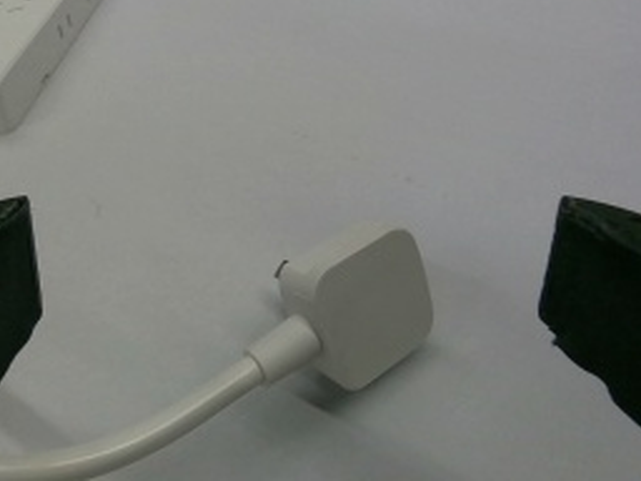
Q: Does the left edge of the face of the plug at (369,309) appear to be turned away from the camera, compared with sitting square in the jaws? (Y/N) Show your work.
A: Normal (right, down, forward): x=0.58, y=0.22, z=-0.78
Line between the fingertips: x=0.99, y=0.00, z=0.15
Result: N
